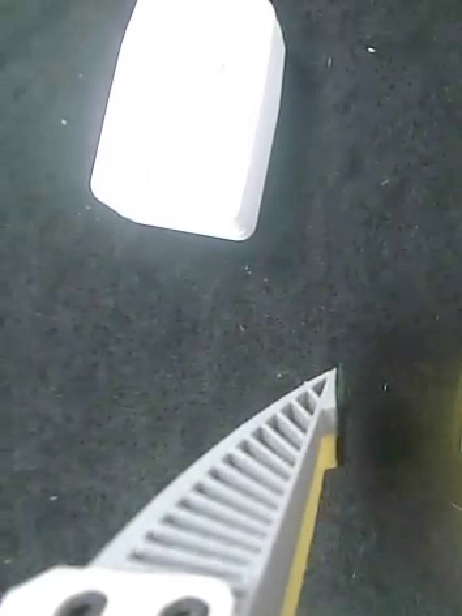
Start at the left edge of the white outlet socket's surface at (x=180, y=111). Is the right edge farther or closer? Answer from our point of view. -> closer
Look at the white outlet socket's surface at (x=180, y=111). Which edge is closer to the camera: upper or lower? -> lower
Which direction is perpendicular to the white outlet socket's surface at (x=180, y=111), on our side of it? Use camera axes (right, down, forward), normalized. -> x=-0.21, y=-0.08, z=-0.97
